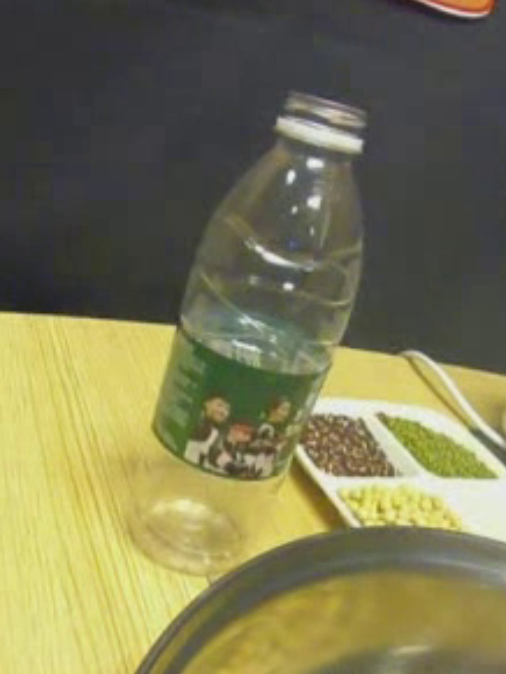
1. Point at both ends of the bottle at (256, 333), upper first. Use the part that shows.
(326, 100) and (172, 566)
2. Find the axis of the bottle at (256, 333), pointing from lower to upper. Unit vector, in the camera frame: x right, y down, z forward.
x=0.29, y=-0.93, z=-0.22
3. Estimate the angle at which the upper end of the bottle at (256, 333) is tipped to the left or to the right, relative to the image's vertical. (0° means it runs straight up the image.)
to the right by 18°
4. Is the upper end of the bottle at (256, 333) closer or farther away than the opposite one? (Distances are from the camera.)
closer
